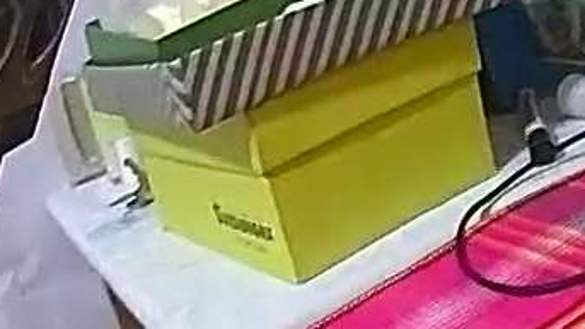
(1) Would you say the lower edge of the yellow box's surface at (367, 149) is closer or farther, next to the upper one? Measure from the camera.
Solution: farther
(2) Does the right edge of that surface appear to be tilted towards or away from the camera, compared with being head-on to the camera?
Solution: away from the camera
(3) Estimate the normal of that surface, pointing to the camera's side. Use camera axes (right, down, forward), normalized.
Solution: x=0.41, y=0.14, z=-0.90
